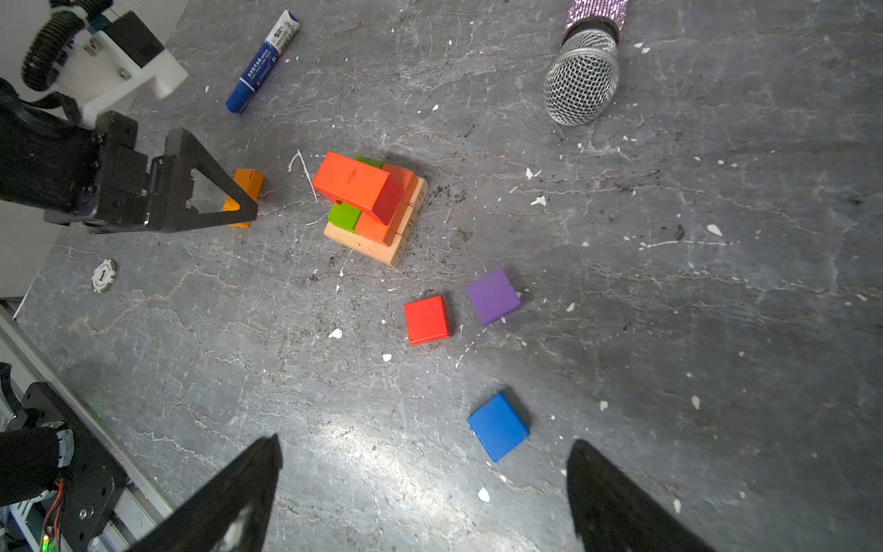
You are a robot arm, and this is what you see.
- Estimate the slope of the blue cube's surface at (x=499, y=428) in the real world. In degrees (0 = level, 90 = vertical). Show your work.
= Normal (right, down, forward): [-0.23, -0.25, -0.94]
Up: [-0.24, -0.24, -0.94]
Result: 1°
